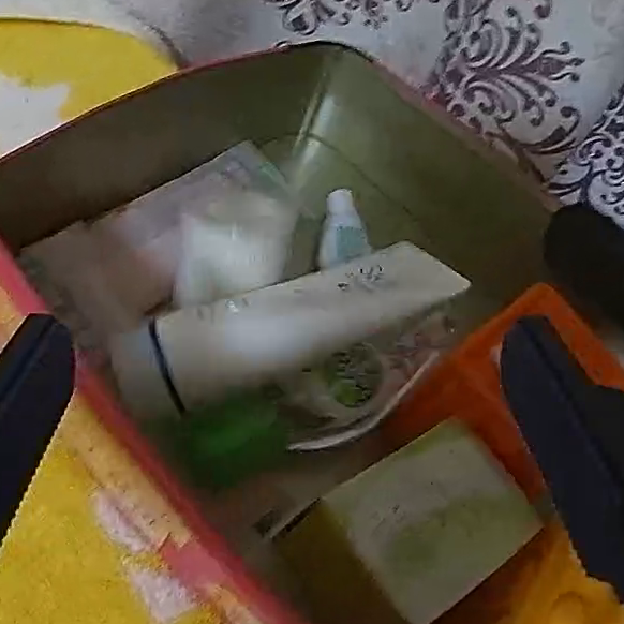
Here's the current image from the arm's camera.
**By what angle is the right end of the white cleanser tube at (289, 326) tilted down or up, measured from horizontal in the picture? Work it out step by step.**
Ends: right (458, 258); left (117, 385)
Result: 20° up

